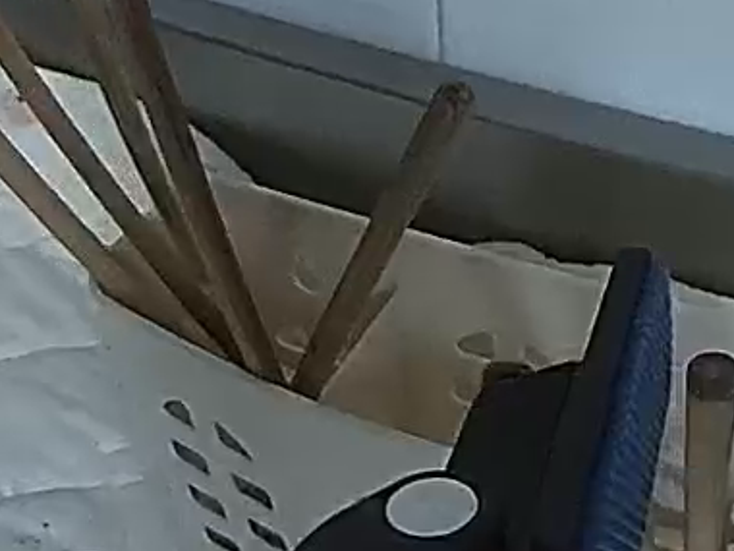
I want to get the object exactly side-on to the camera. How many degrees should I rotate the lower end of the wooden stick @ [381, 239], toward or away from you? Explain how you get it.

Ends: lower [304, 396]; upper [461, 82]
Axis, upper to lower (right, down, forward): x=-0.29, y=0.57, z=0.77
Result: turn it 50 deg toward me

